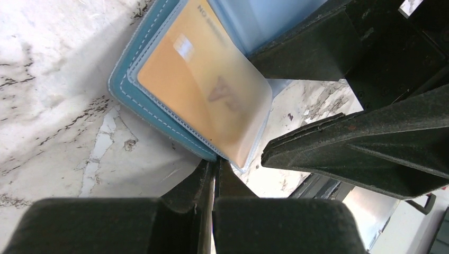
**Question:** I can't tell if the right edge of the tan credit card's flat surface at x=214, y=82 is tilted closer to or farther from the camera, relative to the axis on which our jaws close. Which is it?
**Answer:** Farther

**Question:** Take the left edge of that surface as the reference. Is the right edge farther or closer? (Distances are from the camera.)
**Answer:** Farther

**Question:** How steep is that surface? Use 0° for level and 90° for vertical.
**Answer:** 12°

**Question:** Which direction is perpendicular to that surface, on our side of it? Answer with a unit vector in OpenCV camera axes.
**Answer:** [0.74, 0.11, -0.67]

